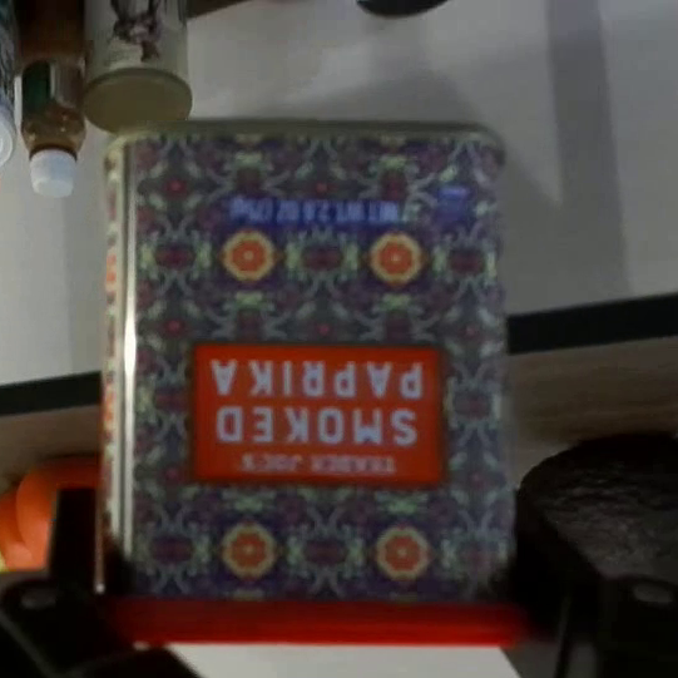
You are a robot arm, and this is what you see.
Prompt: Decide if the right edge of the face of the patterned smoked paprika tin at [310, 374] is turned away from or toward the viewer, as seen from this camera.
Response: Away from the viewer

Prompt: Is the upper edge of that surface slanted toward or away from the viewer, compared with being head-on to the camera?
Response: Away from the viewer

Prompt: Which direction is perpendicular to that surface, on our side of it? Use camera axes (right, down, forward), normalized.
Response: (0.23, -0.24, -0.94)

